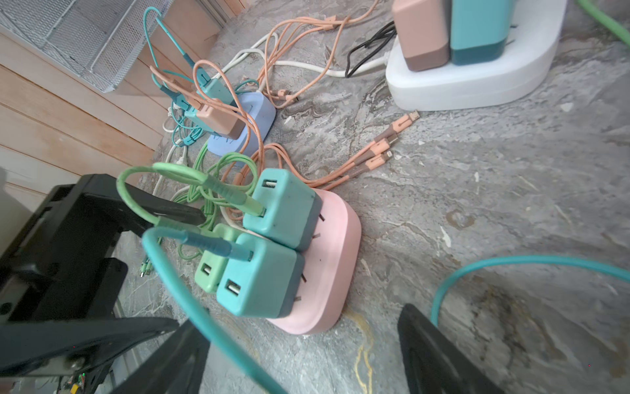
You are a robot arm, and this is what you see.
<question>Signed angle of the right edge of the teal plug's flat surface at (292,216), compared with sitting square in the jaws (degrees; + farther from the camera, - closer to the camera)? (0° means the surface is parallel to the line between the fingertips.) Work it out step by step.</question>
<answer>Normal (right, down, forward): (0.77, 0.13, -0.62)
Line between the fingertips: (1.00, 0.00, 0.08)
Result: 46</answer>
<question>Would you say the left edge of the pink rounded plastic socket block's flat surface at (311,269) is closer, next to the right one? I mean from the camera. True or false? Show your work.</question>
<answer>Normal (right, down, forward): (-0.51, -0.38, -0.77)
Result: False</answer>
